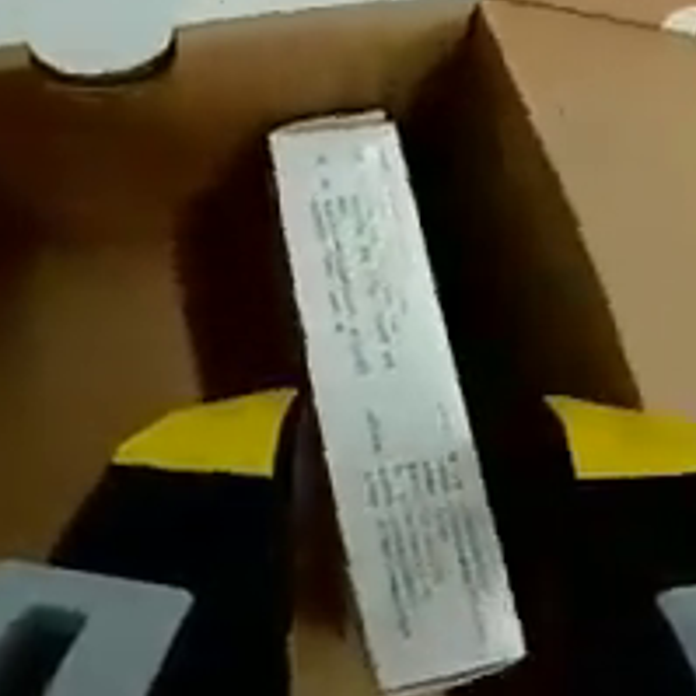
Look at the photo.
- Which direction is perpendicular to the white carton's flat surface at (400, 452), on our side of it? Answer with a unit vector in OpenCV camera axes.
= (0.15, -0.27, -0.95)
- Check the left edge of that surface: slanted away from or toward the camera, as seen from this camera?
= toward
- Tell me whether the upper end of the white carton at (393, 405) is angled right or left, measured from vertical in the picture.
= left
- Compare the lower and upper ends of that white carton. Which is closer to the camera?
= lower
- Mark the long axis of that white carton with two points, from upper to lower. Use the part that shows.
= (330, 117) and (461, 685)
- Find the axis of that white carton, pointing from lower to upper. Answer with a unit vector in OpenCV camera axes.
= (-0.19, -0.95, 0.23)
